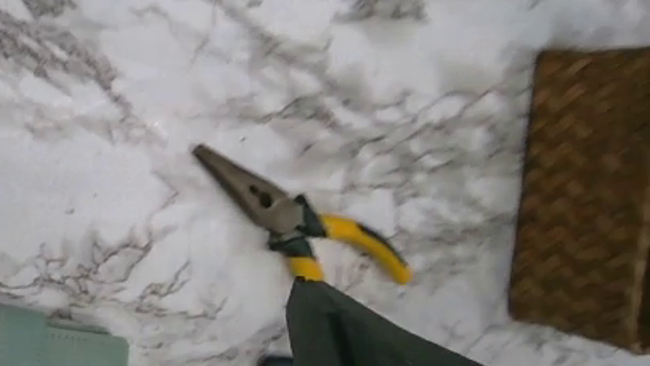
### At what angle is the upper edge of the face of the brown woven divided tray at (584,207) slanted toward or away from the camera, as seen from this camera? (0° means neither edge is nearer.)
2° toward

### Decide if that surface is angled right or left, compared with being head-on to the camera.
left

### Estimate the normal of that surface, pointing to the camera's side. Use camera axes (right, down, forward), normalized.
(-0.72, 0.01, -0.69)

